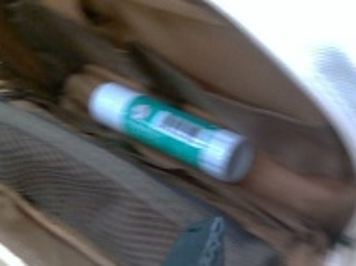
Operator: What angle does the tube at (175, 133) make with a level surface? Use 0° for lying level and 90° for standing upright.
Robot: 3°
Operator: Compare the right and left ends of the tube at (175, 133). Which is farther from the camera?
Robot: left
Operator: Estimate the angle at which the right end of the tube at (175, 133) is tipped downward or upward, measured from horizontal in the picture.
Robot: down by 24°
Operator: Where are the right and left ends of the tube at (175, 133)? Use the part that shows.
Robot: (250, 166) and (90, 96)
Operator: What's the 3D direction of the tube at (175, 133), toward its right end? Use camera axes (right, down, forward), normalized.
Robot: (0.71, 0.29, -0.65)
